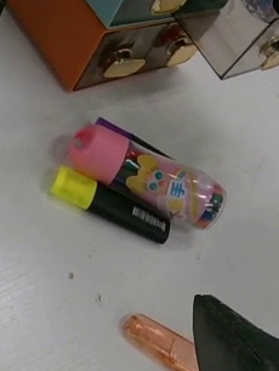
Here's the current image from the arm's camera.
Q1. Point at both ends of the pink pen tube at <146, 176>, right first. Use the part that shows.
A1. <221, 211> and <72, 141>

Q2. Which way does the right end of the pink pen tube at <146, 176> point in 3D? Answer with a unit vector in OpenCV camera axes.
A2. (0.89, 0.41, 0.21)

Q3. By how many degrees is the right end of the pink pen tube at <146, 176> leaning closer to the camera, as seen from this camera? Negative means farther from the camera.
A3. -13

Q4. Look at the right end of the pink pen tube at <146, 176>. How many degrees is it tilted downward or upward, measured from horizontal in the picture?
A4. 25 deg downward

